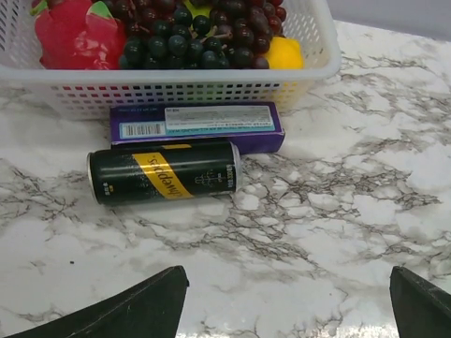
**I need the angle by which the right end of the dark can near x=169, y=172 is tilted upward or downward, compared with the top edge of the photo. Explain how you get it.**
Ends: right x=241, y=165; left x=89, y=180
Result: Upward by 5 deg.

